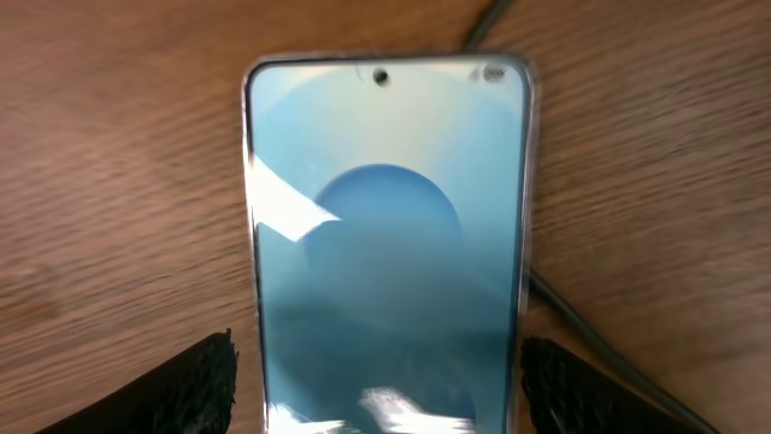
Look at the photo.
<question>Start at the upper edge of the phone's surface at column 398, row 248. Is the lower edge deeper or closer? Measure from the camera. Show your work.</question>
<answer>Normal (right, down, forward): (-0.05, 0.16, -0.99)
Result: deeper</answer>
